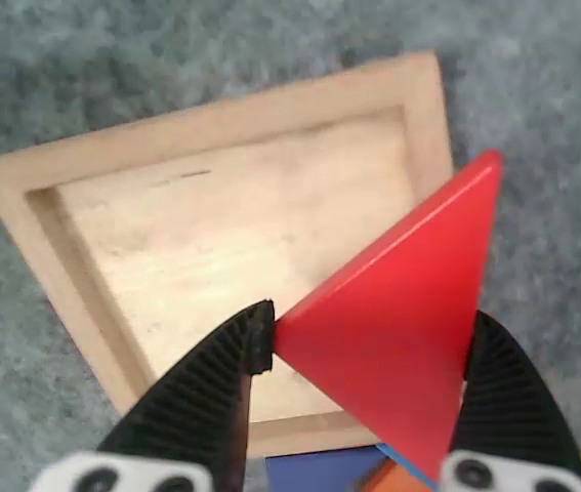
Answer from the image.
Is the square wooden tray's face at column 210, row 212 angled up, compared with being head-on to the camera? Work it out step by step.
Normal (right, down, forward): (-0.11, 0.48, -0.87)
Result: nope
